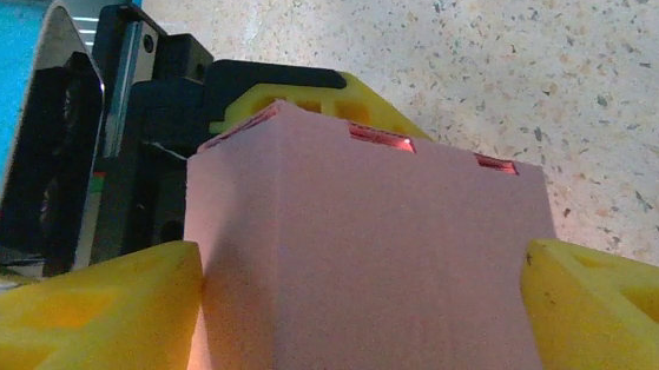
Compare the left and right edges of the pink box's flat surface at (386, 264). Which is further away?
right
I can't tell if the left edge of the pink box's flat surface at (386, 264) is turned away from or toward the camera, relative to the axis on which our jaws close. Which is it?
toward
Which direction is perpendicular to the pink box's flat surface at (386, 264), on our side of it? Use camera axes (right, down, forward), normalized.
(0.61, -0.21, -0.76)
